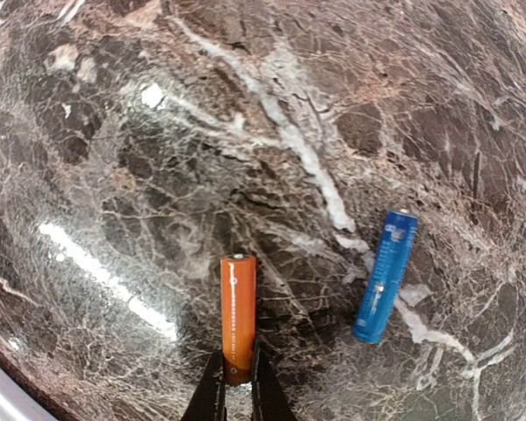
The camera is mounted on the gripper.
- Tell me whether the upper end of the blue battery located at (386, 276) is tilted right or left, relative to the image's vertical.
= Right.
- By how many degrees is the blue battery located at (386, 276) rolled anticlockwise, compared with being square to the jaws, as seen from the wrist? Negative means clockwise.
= -15
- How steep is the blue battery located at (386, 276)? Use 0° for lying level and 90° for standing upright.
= 1 degree.
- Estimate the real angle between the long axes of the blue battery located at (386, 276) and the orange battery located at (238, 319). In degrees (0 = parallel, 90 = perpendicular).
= 13 degrees.
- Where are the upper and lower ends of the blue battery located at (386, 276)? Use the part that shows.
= (405, 210) and (363, 341)
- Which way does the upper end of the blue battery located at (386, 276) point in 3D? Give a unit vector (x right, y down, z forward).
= (0.24, -0.97, -0.06)
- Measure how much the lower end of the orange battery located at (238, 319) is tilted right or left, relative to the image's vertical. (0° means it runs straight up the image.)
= 1 degree left.
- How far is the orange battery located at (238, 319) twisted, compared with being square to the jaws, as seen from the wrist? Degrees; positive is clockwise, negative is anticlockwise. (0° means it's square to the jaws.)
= 2
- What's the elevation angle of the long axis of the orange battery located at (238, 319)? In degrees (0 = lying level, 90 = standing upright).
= 5 degrees.
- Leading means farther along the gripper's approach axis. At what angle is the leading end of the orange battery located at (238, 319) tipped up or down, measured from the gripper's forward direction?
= 65 degrees up.
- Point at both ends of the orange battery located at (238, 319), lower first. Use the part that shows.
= (237, 384) and (239, 254)
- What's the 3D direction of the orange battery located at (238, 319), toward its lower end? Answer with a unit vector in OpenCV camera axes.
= (-0.02, 1.00, 0.00)
